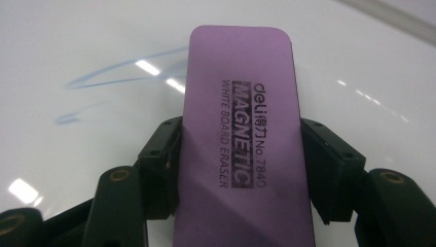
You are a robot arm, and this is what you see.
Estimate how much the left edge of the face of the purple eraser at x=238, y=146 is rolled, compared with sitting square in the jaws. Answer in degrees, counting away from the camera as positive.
0
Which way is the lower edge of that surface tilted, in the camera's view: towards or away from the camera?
Towards.
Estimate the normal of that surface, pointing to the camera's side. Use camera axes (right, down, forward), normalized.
x=0.01, y=-0.30, z=-0.95
